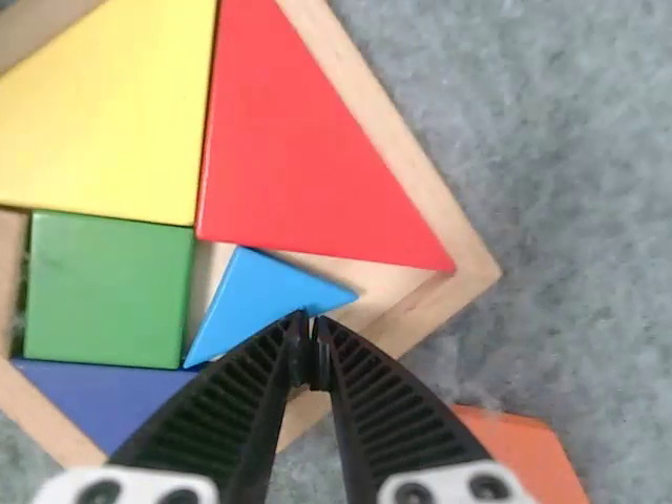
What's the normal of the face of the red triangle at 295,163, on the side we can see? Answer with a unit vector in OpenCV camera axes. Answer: x=0.17, y=0.13, z=-0.98
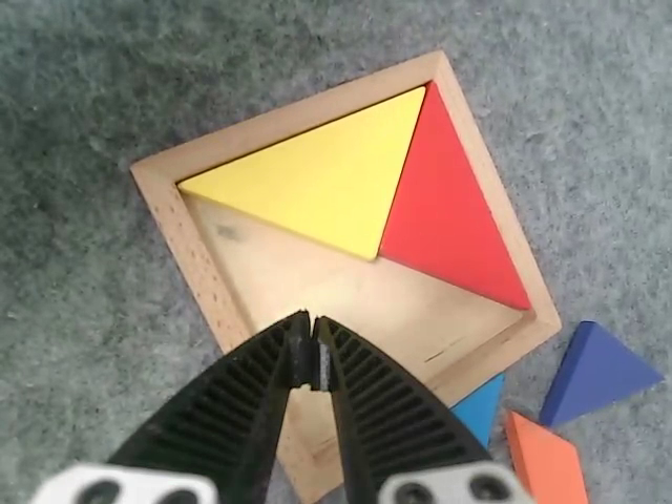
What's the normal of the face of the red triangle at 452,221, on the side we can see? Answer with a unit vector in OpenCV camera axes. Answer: x=0.35, y=-0.12, z=-0.93
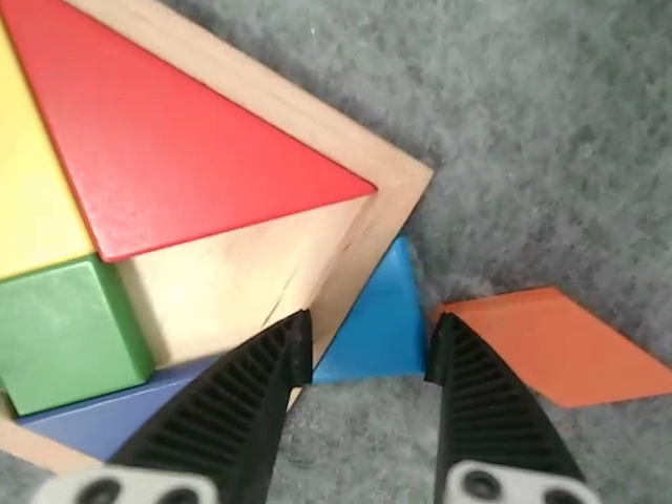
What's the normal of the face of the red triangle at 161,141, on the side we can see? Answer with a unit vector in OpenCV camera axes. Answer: x=0.02, y=0.22, z=-0.98
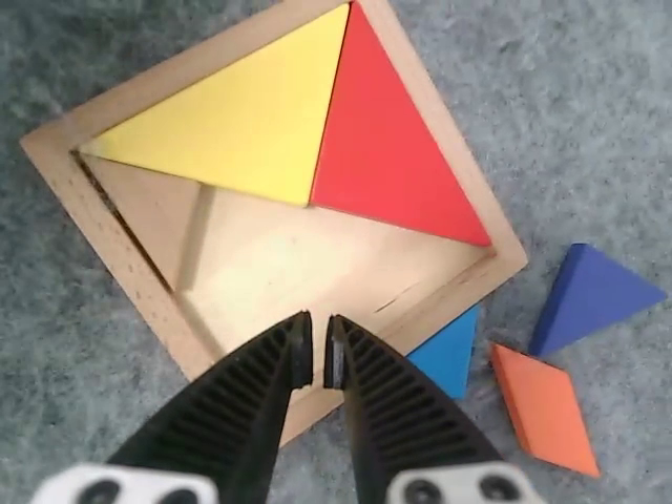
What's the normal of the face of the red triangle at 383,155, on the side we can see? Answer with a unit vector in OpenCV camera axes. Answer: x=0.25, y=0.01, z=-0.97
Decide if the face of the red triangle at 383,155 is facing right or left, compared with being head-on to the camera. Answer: right
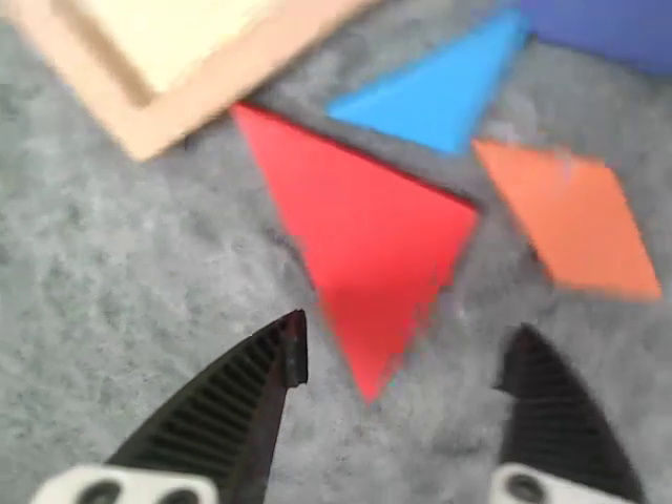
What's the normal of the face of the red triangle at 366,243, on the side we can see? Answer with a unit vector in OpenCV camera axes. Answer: x=-0.05, y=0.38, z=-0.92
